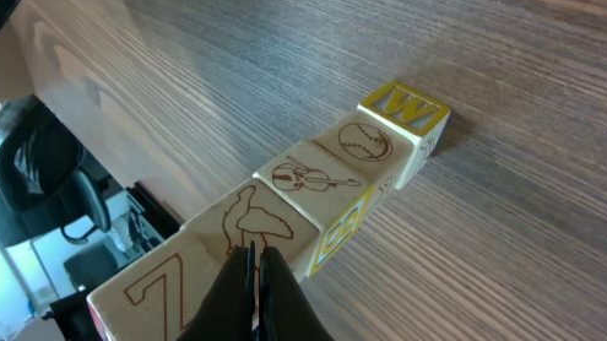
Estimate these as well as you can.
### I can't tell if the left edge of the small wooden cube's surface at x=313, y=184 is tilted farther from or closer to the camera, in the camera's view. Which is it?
closer

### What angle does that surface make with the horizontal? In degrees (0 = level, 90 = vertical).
89°

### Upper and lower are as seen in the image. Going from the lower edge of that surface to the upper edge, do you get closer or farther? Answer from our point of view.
farther

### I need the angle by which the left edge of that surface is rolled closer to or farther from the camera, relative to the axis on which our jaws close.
closer by 5°

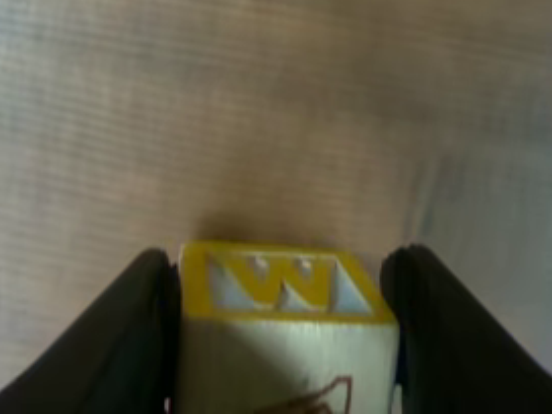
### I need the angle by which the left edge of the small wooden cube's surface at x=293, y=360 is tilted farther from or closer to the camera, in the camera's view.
closer by 6°

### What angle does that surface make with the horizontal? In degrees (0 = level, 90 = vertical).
2°

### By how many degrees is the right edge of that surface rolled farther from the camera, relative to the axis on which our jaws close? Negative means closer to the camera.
5

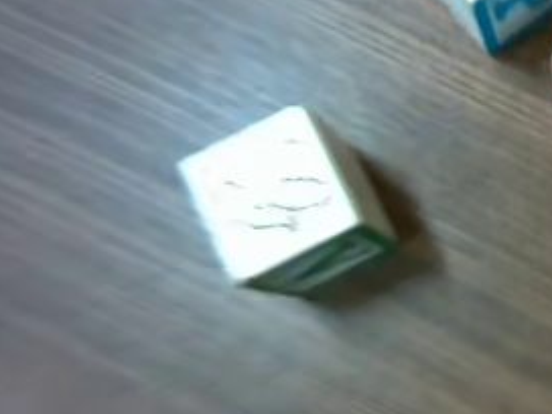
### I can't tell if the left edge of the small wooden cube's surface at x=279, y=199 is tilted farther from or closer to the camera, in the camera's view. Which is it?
farther

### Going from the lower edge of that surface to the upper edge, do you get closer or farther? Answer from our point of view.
farther

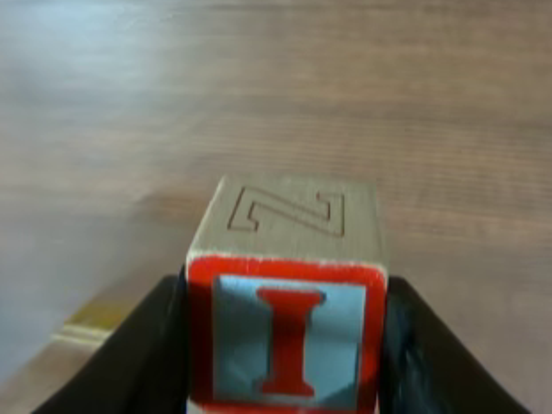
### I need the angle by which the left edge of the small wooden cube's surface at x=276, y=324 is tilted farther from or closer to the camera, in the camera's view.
farther by 7°

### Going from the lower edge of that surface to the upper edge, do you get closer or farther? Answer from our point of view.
closer

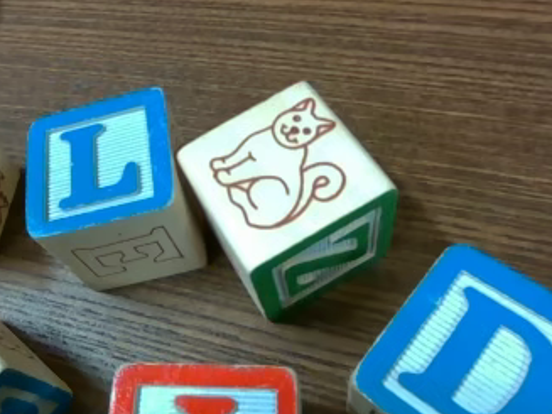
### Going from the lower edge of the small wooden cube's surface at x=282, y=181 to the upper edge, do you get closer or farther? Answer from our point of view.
farther

